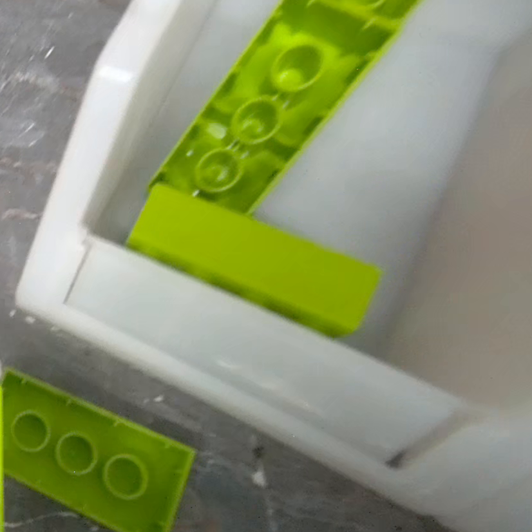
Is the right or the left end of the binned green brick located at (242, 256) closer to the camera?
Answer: left
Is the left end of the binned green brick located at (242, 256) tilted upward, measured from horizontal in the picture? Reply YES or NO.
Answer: YES
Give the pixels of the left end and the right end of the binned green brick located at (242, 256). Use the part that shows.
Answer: (138, 215) and (374, 307)
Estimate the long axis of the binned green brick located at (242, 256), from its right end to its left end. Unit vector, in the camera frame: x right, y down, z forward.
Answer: x=-0.87, y=-0.44, z=-0.24
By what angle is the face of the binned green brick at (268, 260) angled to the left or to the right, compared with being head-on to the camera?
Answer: right by 25 degrees
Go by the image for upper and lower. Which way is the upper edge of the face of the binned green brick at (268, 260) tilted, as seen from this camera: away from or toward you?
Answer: away
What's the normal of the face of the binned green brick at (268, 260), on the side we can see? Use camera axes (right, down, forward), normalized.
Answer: x=0.40, y=-0.32, z=-0.86
